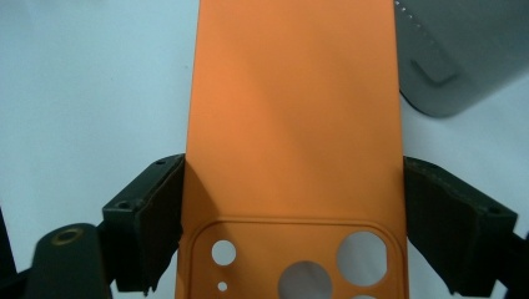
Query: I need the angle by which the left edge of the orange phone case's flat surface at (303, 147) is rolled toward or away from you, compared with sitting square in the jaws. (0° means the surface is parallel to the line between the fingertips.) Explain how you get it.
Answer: Normal (right, down, forward): x=-0.01, y=-0.21, z=-0.98
Line between the fingertips: x=1.00, y=0.01, z=0.01
Result: away by 1°
